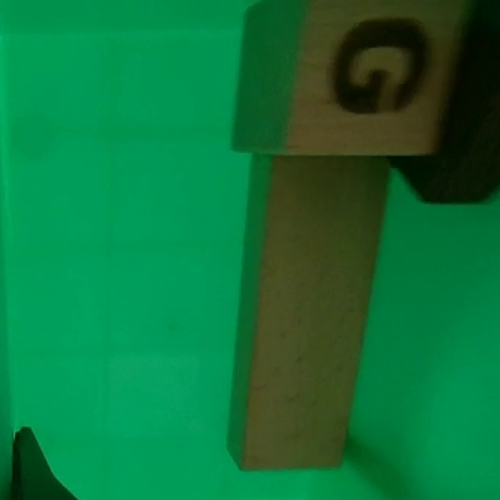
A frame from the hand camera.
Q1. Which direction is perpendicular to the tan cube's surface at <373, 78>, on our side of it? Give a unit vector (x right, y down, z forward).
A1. (0.33, 0.33, -0.89)

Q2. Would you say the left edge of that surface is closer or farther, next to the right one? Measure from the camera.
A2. Closer.

